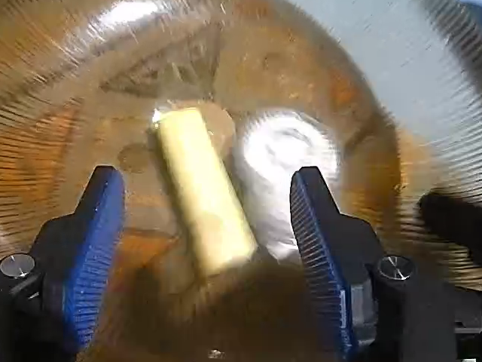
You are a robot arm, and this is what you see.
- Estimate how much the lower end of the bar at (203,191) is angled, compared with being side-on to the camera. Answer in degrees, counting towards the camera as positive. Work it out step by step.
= Ends: lower (232,272); upper (175,109)
Axis, upper to lower (right, down, forward): x=0.35, y=0.88, z=-0.32
Result: 20
